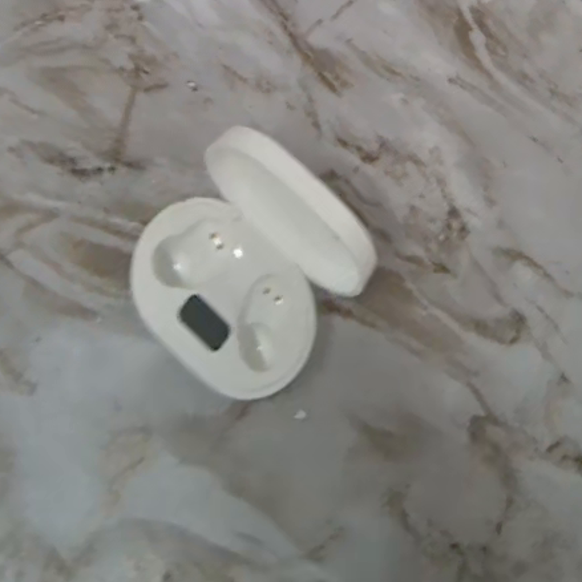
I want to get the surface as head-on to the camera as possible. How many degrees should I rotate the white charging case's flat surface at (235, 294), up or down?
turn it 12° down
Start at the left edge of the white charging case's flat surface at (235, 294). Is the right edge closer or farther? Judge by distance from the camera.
farther
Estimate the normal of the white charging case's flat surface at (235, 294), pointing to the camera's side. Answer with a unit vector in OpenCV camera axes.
(0.28, -0.20, -0.94)
